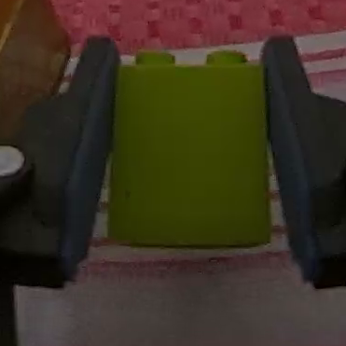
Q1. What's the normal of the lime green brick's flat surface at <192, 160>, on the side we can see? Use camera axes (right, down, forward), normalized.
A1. x=-0.10, y=-0.09, z=-0.99

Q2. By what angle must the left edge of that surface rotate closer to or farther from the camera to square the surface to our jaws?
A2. Turn it 5° closer to the camera.

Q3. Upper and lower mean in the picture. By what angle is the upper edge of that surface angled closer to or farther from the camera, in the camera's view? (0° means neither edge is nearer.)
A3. 6° farther.

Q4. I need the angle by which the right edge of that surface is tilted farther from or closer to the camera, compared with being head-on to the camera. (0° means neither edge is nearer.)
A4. 4° closer.

